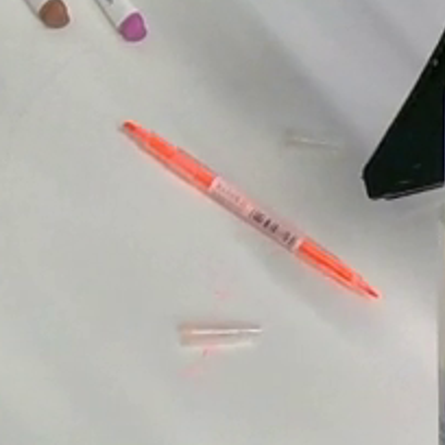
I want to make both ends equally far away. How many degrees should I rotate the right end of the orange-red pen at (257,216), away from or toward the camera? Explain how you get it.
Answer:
Ends: right (377,298); left (124,124)
Axis, left to right (right, down, forward): [0.83, 0.56, -0.05]
Result: Turn it away from the camera by 1°.
